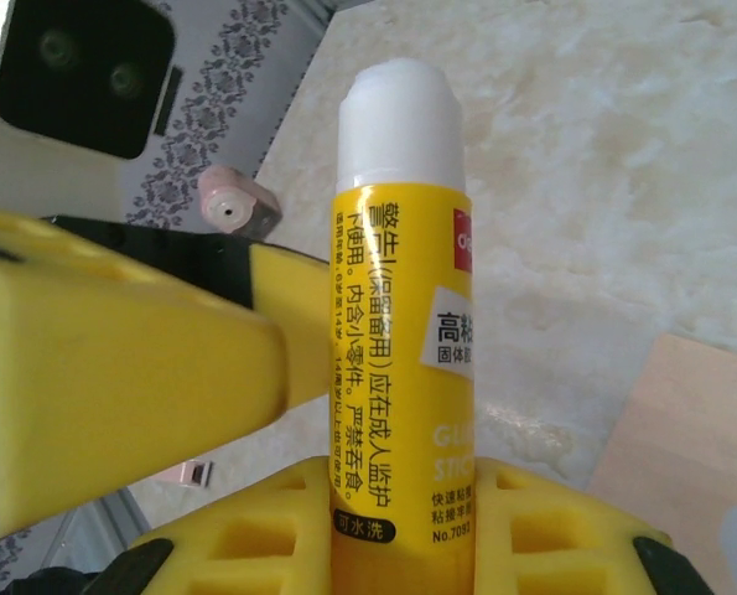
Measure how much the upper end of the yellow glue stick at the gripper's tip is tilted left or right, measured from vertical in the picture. left by 1°
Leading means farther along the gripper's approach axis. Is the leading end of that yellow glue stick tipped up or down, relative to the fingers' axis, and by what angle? up by 58°
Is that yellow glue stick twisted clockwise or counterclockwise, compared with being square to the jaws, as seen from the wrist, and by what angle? counterclockwise by 1°
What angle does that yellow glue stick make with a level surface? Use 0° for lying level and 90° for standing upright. 17°
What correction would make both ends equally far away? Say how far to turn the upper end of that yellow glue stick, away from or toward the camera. turn it toward the camera by 5°
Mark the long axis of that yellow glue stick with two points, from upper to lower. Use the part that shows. <396, 59> and <409, 594>
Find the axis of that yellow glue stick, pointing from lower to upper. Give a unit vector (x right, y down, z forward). x=-0.02, y=-0.99, z=0.11
